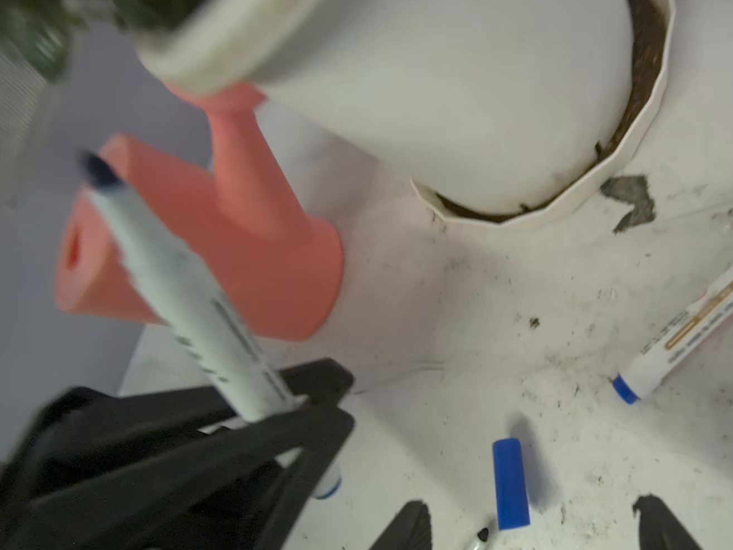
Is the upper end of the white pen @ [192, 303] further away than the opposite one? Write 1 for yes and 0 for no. 0
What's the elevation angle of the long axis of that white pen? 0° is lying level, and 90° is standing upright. 46°
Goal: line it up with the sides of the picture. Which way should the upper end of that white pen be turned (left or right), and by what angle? Turn it 36° right
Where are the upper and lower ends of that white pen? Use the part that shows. [82, 154] and [278, 419]
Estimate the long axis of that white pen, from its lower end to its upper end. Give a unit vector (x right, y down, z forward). x=-0.29, y=-0.82, z=-0.49
